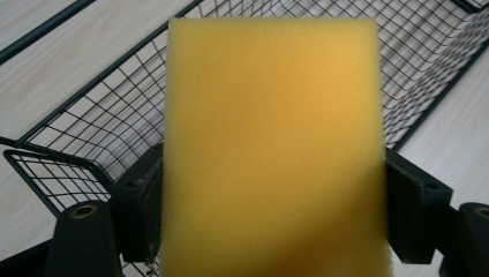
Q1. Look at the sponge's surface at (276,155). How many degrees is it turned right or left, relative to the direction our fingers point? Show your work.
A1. Normal (right, down, forward): x=0.01, y=-0.05, z=-1.00
Fingers: x=0.00, y=-0.30, z=0.95
Result: right by 1°

